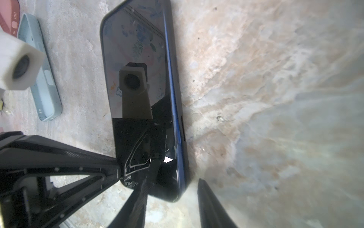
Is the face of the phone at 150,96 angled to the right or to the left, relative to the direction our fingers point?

Left

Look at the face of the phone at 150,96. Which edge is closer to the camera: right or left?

The right edge

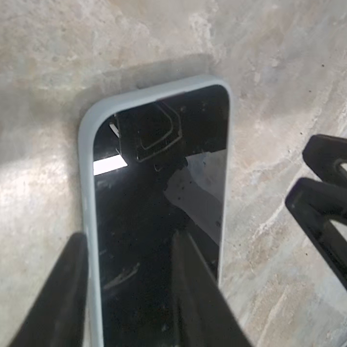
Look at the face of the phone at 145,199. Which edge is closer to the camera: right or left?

The left edge

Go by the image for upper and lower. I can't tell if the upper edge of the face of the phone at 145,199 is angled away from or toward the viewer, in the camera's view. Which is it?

Toward

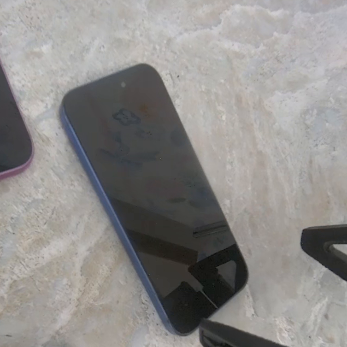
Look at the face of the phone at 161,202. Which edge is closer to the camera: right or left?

The left edge

